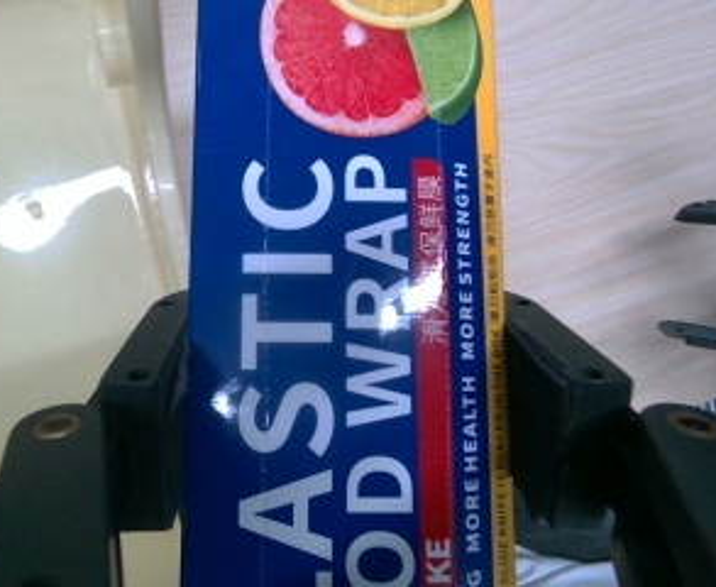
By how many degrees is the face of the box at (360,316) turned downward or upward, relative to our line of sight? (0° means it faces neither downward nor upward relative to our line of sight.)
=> 6° up
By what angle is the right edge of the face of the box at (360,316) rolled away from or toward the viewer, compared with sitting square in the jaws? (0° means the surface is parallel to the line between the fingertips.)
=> 3° away
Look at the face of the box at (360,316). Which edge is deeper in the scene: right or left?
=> right
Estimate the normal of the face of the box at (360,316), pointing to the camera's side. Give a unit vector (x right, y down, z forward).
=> (0.18, -0.14, -0.97)
